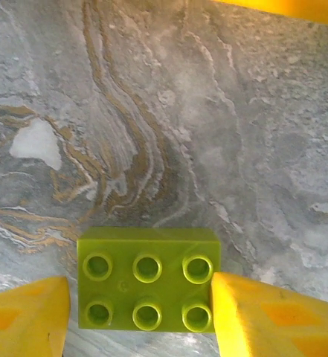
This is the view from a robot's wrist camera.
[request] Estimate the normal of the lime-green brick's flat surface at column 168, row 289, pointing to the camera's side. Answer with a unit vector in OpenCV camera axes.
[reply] x=0.01, y=0.03, z=-1.00
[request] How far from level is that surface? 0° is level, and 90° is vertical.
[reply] 2°
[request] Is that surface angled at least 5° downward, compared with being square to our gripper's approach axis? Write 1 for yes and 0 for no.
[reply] 0
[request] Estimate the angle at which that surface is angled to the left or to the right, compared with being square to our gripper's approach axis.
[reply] left by 5°
